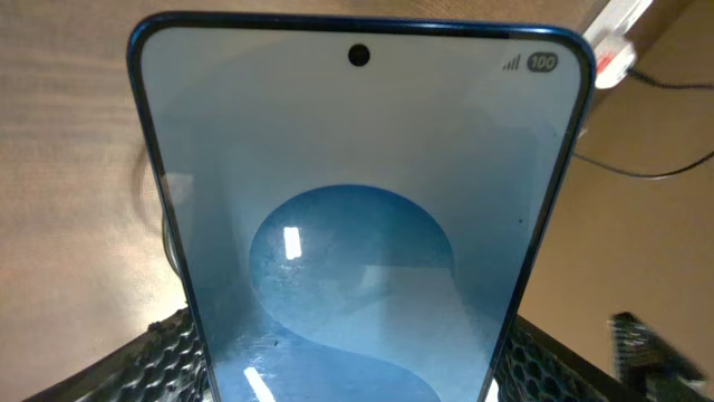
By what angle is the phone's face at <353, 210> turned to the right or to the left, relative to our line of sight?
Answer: 2° to the left
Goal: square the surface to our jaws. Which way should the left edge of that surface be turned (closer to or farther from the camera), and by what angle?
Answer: turn it 1° closer to the camera
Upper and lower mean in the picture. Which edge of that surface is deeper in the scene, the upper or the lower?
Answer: the lower edge
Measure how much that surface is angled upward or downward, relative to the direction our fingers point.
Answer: 1° downward
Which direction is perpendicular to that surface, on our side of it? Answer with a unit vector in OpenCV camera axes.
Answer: [-0.03, 0.45, -0.89]
